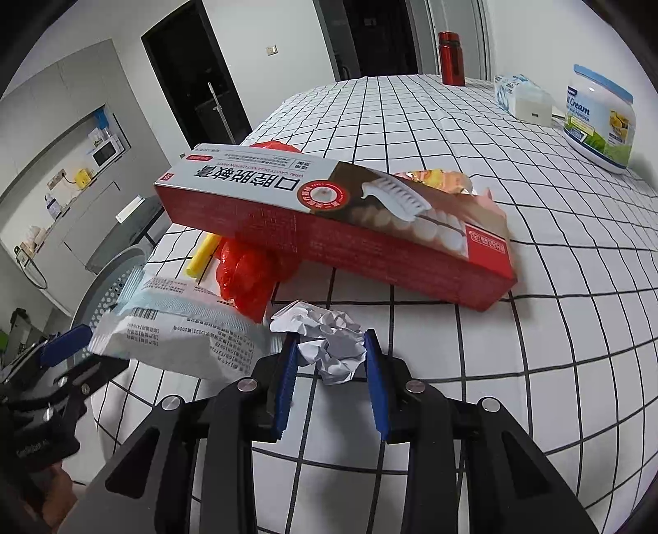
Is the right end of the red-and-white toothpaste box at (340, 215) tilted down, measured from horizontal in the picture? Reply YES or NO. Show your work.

Ends: right (517, 275); left (155, 179)
Result: YES

